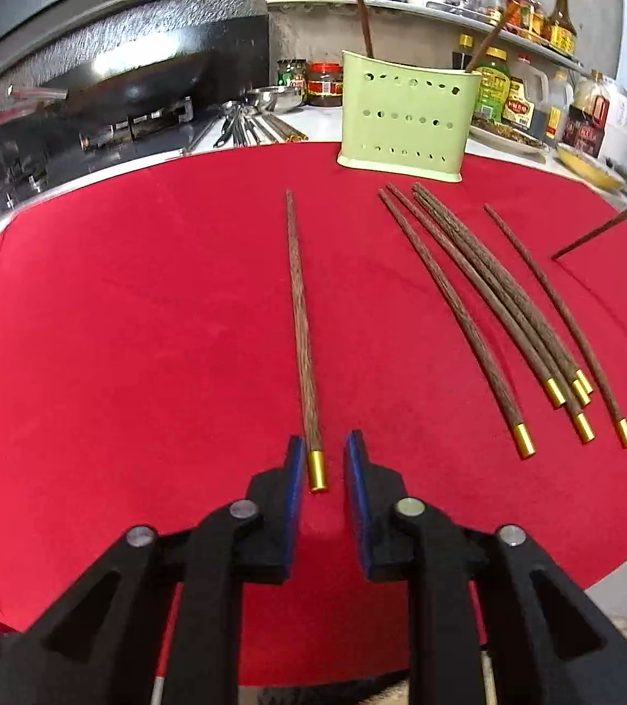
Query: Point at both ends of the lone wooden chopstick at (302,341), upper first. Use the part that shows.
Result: (288,191) and (319,492)
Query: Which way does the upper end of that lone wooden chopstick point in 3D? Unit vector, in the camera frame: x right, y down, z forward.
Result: (-0.10, -0.78, 0.61)
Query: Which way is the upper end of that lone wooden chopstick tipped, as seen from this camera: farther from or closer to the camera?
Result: farther from the camera
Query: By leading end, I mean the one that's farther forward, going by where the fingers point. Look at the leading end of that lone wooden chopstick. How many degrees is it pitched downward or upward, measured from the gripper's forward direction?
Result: 39 degrees upward
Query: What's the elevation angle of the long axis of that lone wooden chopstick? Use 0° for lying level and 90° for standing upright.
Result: 0 degrees
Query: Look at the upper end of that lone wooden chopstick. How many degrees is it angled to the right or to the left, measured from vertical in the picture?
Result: 6 degrees to the left
